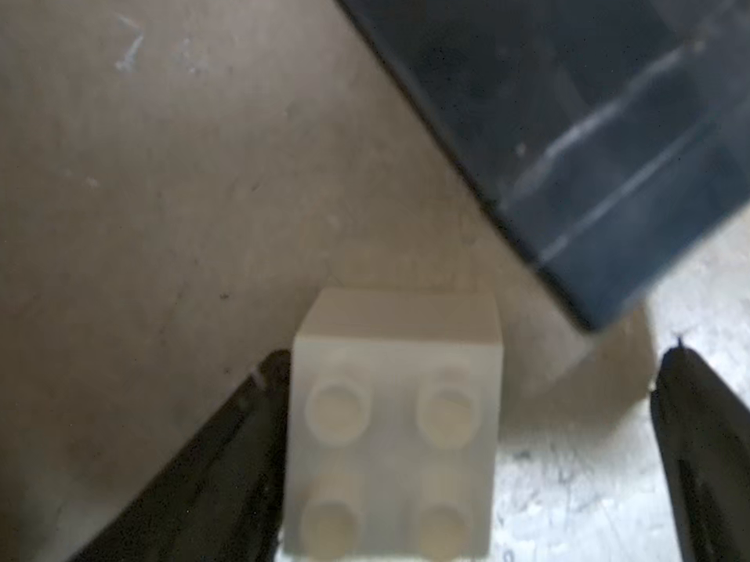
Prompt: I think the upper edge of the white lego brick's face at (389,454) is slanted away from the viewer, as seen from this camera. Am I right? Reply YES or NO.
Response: NO

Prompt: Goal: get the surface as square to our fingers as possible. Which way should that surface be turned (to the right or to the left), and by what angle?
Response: Turn it 2 deg left.

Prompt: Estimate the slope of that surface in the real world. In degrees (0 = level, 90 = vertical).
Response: 4 deg.

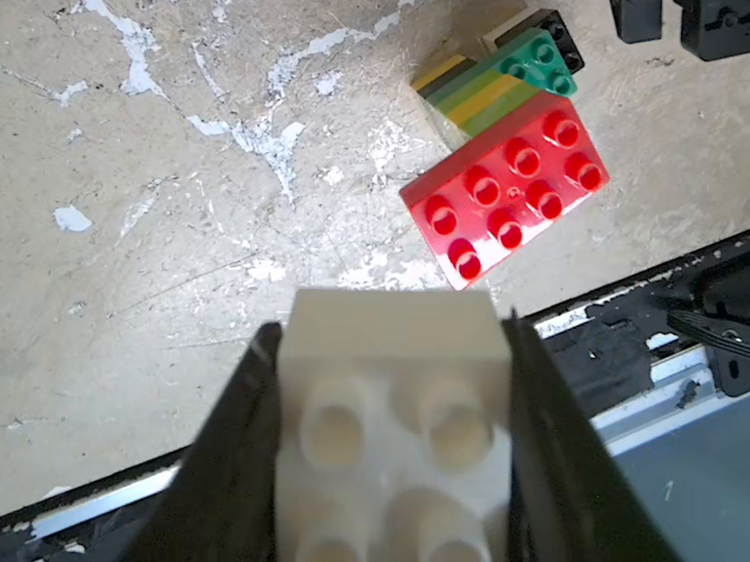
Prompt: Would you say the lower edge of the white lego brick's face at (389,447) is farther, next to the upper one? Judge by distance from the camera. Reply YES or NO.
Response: YES

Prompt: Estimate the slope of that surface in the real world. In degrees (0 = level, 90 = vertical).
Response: 13 deg.

